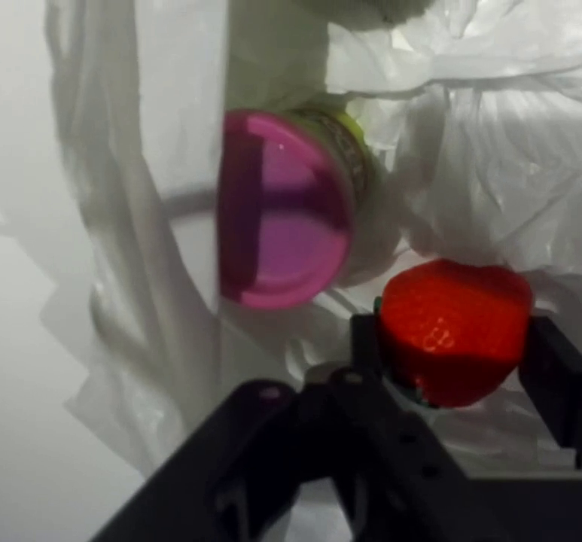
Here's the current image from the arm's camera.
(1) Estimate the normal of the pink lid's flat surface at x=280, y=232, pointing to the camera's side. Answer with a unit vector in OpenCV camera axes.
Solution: (-0.10, 0.40, -0.91)
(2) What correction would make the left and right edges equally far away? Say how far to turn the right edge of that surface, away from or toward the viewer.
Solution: Turn it away from the viewer by 7°.
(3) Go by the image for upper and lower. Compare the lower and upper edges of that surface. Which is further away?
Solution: The lower edge.
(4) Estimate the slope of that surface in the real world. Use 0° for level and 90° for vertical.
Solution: 20°.
